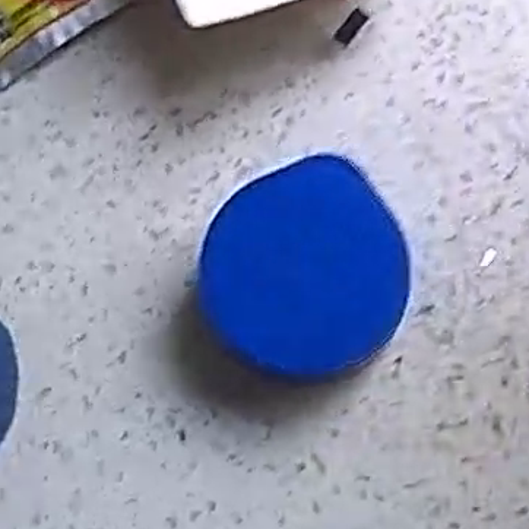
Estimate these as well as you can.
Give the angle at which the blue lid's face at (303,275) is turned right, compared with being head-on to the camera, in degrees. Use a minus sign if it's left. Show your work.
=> Normal (right, down, forward): x=-0.12, y=-0.17, z=-0.98
Result: -4
